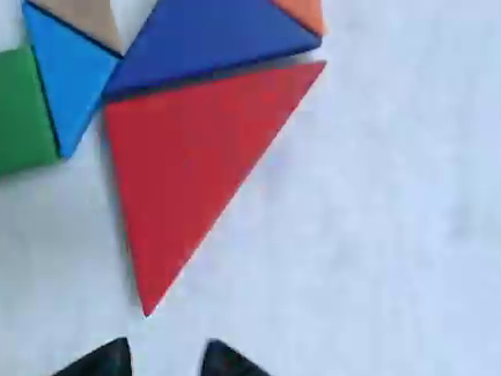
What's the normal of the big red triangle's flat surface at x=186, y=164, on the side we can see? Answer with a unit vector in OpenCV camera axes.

[0.14, 0.02, -0.99]

